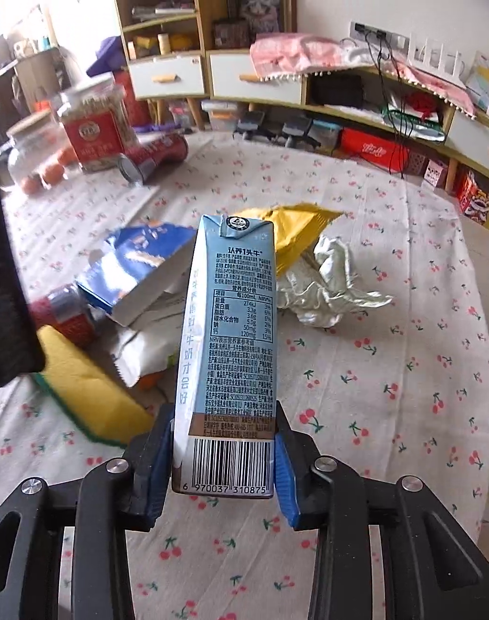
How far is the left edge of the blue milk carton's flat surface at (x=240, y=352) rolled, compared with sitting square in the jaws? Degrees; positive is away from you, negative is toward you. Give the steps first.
Normal (right, down, forward): [0.23, -0.42, -0.88]
Line between the fingertips: [1.00, 0.01, 0.08]
Result: -9
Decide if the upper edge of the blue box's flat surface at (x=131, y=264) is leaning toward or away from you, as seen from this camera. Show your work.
Normal (right, down, forward): [-0.13, -0.65, -0.75]
Result: away from me
